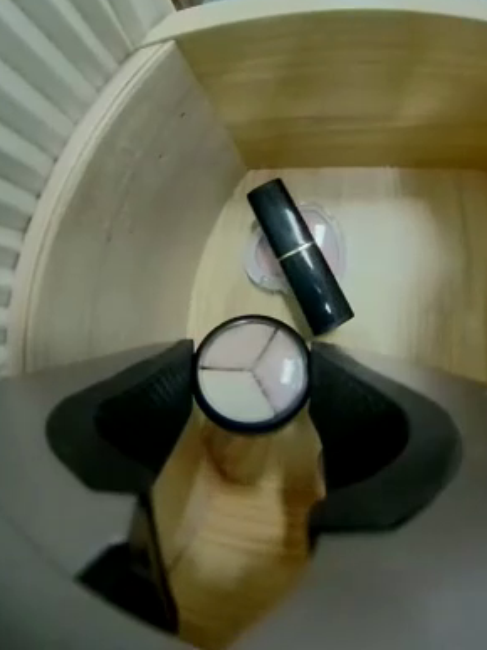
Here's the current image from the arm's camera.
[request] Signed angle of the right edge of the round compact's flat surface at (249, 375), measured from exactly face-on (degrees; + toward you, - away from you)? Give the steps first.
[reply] Normal (right, down, forward): [-0.12, -0.16, -0.98]
Result: 6
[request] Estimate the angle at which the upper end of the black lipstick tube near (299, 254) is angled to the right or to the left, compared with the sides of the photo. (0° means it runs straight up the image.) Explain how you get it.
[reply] Ends: upper (261, 184); lower (337, 328)
Result: left by 28 degrees
